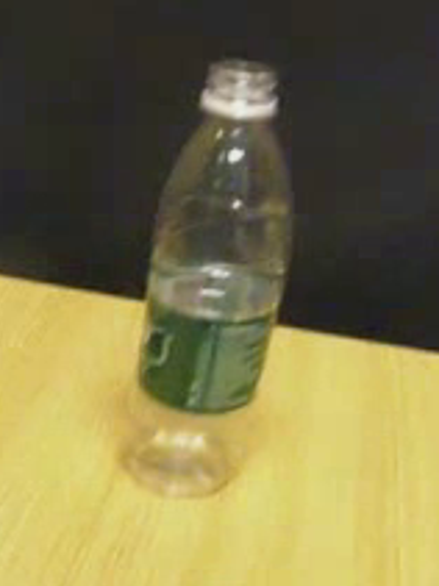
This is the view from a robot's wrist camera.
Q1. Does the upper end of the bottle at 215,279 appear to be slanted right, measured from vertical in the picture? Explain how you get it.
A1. Ends: upper 239,61; lower 172,495
Result: yes

